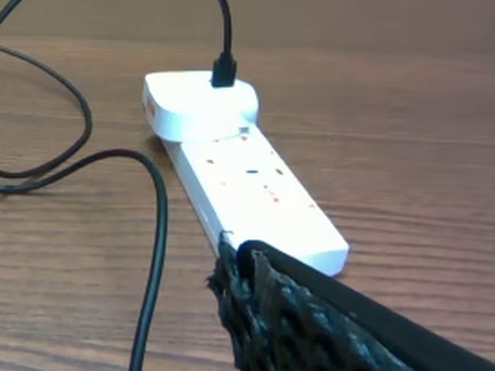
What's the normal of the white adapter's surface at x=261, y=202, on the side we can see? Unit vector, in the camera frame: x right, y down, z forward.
[0.19, -0.79, -0.58]
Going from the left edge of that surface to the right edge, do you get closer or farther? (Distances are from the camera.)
farther
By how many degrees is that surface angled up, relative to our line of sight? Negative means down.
53
